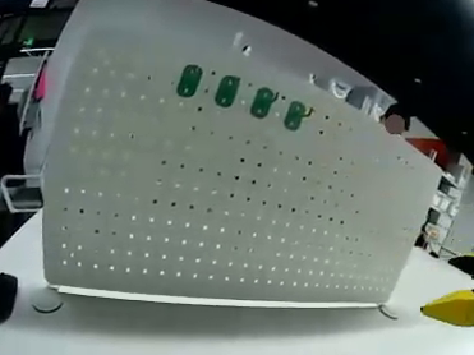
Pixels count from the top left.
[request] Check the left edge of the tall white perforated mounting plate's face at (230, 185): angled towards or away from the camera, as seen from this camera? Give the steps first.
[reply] Normal (right, down, forward): x=0.26, y=0.17, z=-0.95
Result: towards the camera
